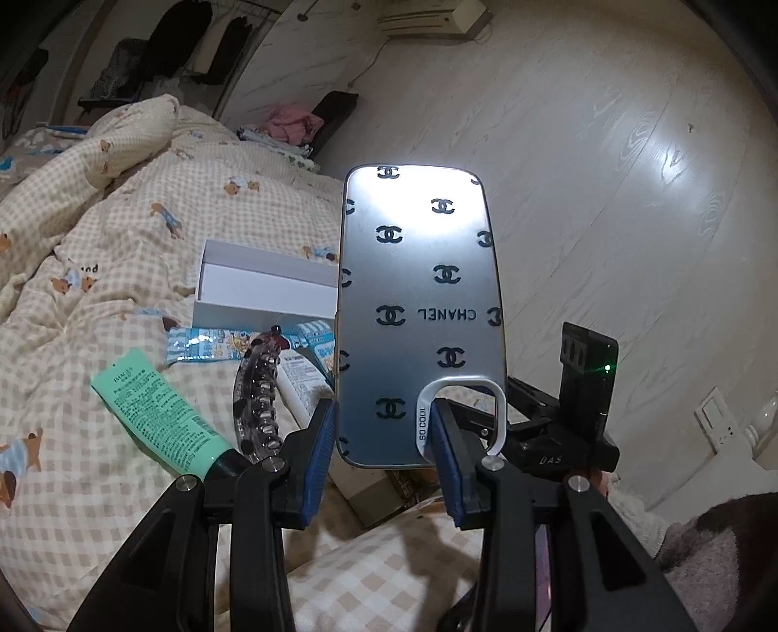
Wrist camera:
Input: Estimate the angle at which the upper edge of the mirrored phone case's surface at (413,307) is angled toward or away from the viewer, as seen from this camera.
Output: 15 degrees away
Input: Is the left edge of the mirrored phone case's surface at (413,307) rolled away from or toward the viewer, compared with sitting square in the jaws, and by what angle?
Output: 2 degrees away
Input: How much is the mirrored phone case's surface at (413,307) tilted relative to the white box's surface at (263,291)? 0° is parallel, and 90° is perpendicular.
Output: 56 degrees
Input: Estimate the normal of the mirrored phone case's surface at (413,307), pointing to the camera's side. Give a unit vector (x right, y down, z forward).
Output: [0.01, -0.23, -0.97]
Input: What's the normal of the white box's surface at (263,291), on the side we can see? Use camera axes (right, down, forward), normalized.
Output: [0.45, -0.80, -0.38]
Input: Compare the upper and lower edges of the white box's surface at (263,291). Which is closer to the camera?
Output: lower
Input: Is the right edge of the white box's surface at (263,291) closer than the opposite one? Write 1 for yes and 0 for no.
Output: 0
